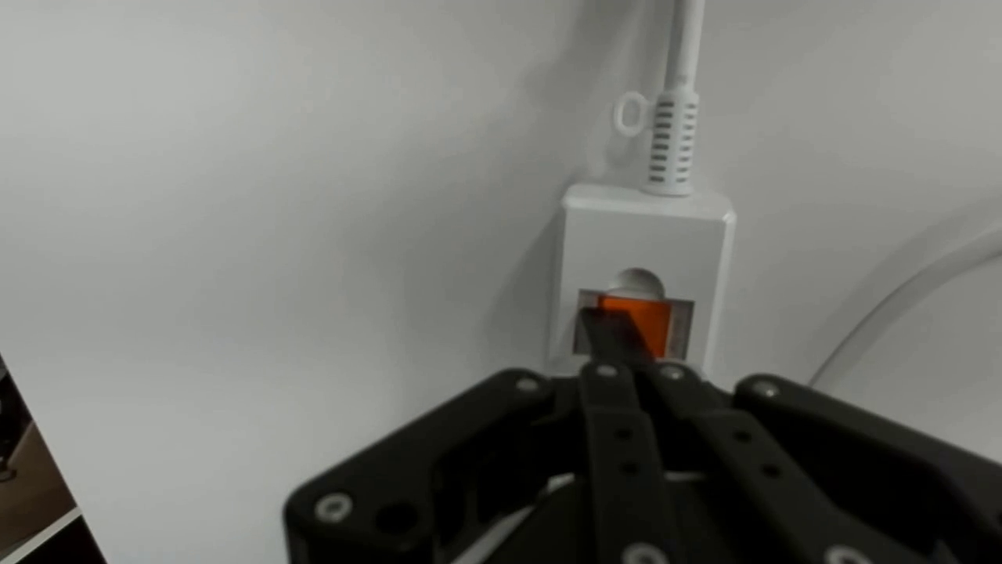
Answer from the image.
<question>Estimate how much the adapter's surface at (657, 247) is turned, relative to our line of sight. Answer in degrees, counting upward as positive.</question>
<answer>-14</answer>
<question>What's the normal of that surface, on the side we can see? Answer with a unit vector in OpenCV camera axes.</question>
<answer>(-0.27, 0.29, -0.92)</answer>
